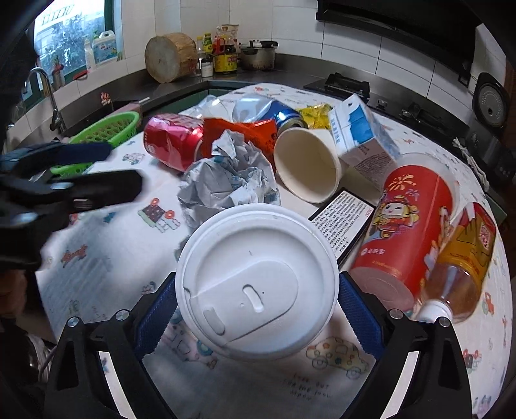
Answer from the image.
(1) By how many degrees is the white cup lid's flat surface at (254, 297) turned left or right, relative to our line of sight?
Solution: 3° right
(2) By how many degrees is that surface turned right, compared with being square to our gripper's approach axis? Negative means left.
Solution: 4
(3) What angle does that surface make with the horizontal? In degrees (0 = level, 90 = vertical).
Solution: 23°
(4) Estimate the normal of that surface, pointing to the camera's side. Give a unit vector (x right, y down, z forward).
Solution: (0.06, -0.34, -0.94)
